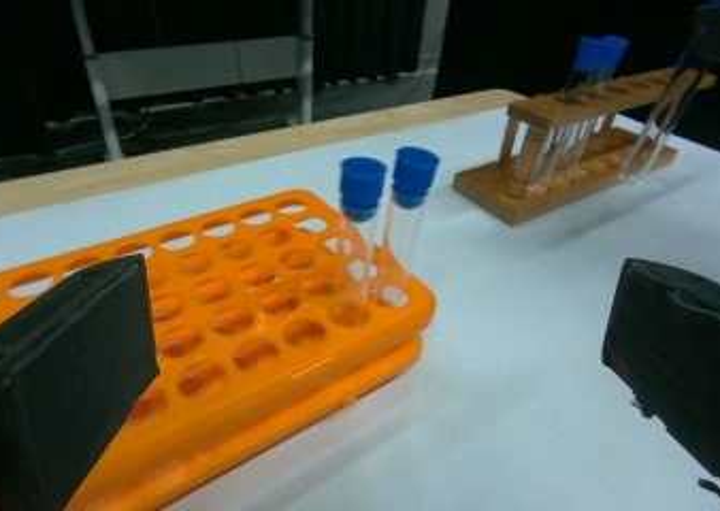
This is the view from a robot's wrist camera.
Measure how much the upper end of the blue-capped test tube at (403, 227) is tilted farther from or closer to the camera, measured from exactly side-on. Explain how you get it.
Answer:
Ends: upper (418, 147); lower (388, 305)
Axis, lower to upper (right, down, forward): (0.10, -0.79, -0.61)
Result: Closer by 34 degrees.
